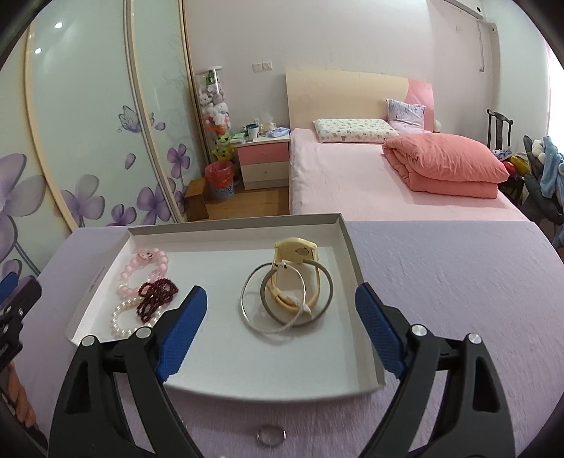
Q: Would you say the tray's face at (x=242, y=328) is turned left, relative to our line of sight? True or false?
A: True.
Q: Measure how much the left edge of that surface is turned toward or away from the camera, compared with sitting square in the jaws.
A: 6 degrees away.
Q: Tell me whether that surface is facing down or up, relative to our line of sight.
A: Up.
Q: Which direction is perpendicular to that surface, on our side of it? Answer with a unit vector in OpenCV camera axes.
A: (-0.09, -0.78, -0.62)
